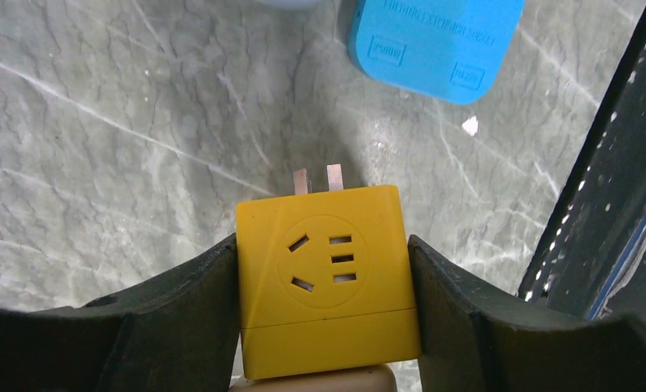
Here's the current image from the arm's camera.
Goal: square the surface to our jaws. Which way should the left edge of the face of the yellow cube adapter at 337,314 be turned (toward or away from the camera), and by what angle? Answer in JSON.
{"turn": "none", "degrees": 0}
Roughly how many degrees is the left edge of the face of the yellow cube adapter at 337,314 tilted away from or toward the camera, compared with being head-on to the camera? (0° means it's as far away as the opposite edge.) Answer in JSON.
{"direction": "away", "degrees": 1}
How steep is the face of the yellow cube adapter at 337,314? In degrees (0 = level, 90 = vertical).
40°
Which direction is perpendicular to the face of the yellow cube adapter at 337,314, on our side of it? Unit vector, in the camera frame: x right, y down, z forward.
(-0.06, -0.25, -0.97)
